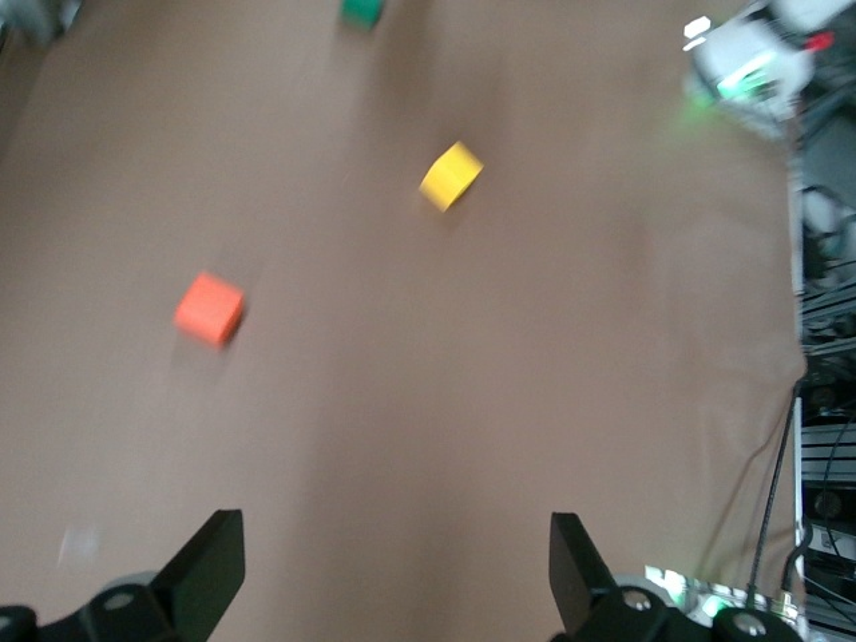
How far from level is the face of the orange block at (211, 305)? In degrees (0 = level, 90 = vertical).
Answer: 1°
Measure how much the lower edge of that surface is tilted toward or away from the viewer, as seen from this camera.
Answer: toward by 16°
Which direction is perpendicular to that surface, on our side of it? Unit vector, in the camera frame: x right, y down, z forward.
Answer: x=0.31, y=-0.24, z=-0.92
